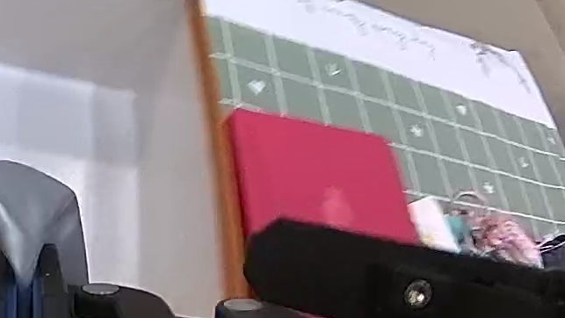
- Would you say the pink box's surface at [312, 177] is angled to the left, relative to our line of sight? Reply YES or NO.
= NO
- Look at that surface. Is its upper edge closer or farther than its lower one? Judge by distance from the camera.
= farther
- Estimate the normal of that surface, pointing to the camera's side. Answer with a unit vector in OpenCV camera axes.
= (0.54, -0.52, -0.67)
